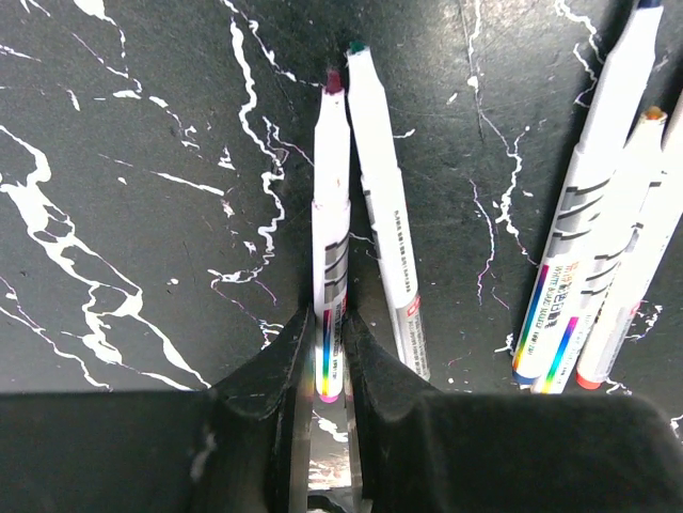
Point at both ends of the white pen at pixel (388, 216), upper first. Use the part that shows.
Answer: (356, 42) and (418, 381)
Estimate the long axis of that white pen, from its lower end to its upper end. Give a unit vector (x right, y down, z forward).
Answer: (-0.22, -0.74, -0.63)
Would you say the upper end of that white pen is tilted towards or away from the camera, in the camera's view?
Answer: Towards the camera
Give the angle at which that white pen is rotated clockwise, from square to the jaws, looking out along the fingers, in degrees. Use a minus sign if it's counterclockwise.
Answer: -13
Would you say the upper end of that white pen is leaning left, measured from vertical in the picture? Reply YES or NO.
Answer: YES
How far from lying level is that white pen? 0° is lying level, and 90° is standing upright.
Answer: 3 deg
